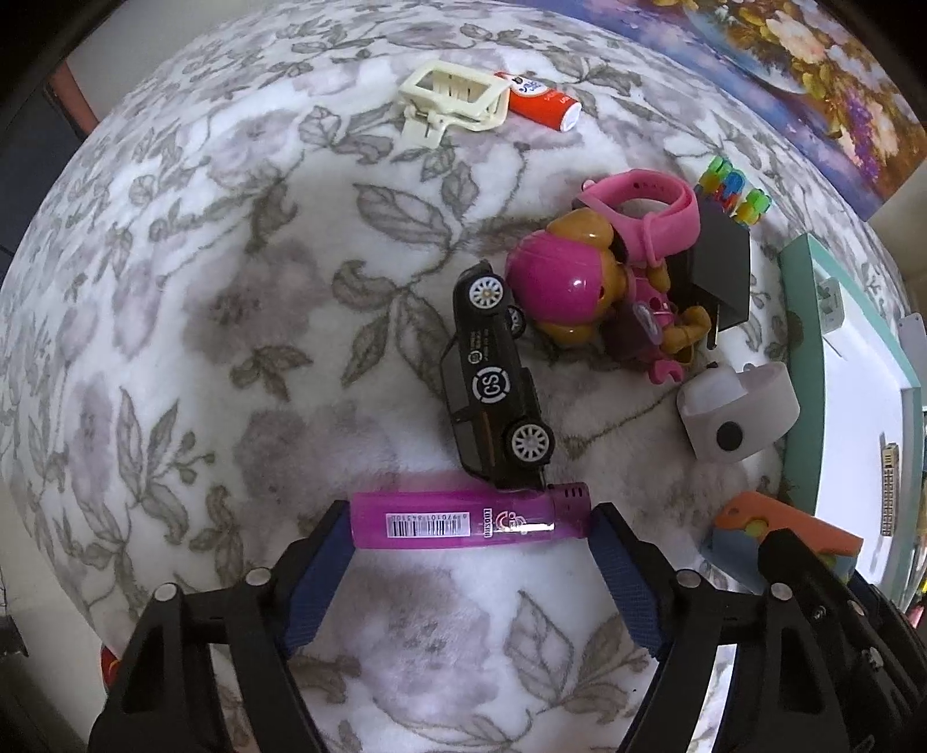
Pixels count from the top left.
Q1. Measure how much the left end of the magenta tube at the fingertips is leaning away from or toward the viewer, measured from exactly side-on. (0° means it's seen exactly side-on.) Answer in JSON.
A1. {"direction": "toward", "degrees": 5}

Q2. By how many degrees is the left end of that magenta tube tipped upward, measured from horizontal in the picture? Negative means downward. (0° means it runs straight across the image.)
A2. -2

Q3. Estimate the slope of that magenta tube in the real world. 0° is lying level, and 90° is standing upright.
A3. 0 deg

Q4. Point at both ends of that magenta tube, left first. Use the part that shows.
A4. (x=350, y=519) and (x=591, y=511)

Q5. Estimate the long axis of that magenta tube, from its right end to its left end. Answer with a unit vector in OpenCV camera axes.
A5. [-1.00, 0.00, -0.06]

